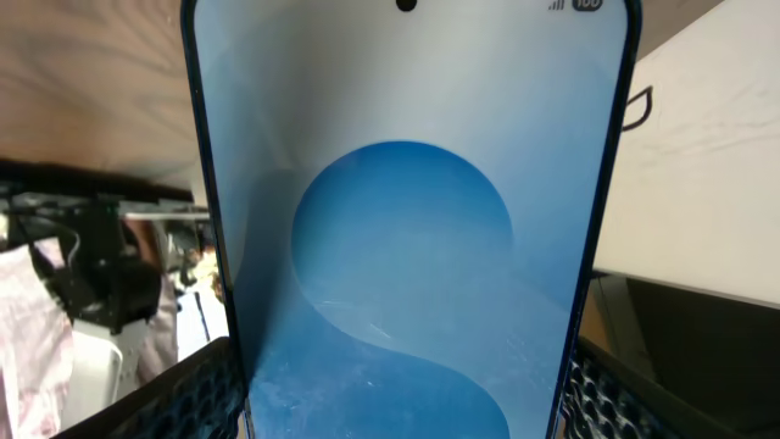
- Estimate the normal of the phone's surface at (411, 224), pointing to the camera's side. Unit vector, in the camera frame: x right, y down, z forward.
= x=-0.05, y=0.35, z=-0.94
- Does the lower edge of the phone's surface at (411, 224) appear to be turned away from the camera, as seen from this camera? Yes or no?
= yes
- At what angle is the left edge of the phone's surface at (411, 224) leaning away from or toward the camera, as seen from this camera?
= 0 degrees
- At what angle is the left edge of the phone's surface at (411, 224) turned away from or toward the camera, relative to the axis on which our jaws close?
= away by 2 degrees
